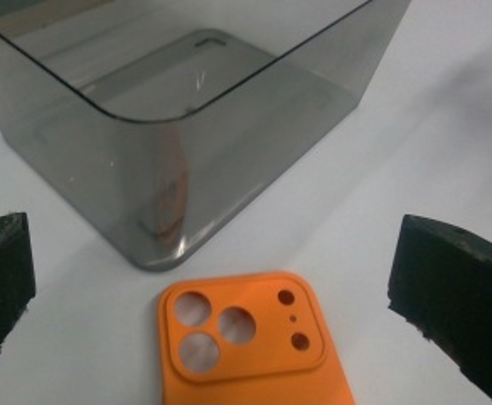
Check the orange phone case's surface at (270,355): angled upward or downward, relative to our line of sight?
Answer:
up
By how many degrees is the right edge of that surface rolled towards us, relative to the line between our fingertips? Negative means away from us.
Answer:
-2
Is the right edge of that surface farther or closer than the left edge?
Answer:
farther
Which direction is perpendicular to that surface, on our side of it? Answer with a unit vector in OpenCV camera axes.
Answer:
x=0.18, y=-0.62, z=-0.77
